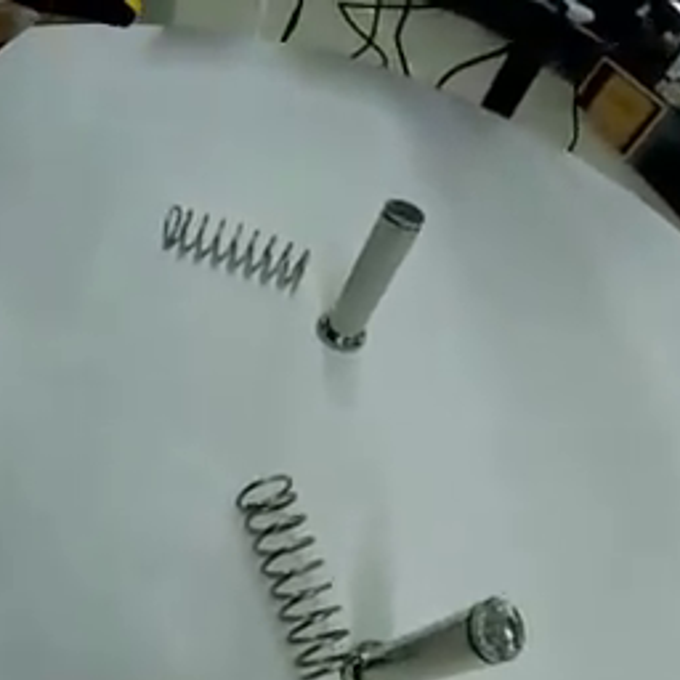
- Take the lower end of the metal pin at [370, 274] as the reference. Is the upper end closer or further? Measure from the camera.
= Closer
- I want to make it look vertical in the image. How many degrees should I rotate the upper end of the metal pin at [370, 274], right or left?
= Turn it left by 28°
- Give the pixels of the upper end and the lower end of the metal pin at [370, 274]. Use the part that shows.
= [409, 203] and [331, 347]
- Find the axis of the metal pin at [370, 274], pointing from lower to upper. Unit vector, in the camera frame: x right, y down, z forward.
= x=0.34, y=-0.63, z=-0.70
